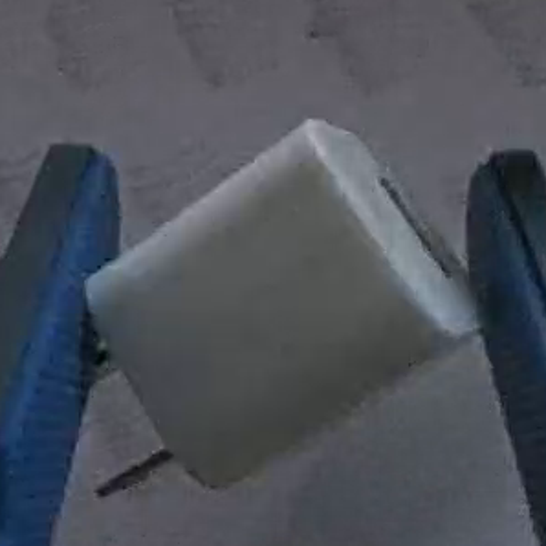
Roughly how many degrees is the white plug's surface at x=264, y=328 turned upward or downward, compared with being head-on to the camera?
8 degrees down

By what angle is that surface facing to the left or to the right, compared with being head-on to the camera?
14 degrees left

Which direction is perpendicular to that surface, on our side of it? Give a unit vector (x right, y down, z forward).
[-0.23, 0.09, -0.97]

